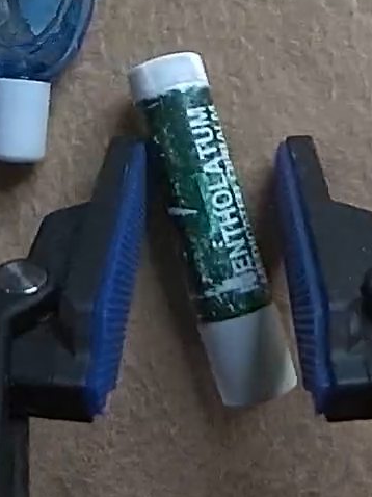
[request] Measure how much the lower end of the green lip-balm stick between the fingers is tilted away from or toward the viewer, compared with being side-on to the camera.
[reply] 3° away
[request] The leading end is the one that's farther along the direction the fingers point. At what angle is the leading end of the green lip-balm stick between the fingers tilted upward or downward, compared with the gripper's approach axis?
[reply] 56° up
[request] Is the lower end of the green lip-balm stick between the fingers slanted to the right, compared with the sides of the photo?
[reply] yes
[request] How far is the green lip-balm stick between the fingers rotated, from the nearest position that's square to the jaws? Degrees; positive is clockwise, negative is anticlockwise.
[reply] -20
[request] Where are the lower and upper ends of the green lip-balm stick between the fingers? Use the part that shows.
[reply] (268, 402) and (161, 56)
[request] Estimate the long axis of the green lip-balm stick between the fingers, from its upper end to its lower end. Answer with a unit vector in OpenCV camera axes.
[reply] x=0.28, y=0.96, z=0.06
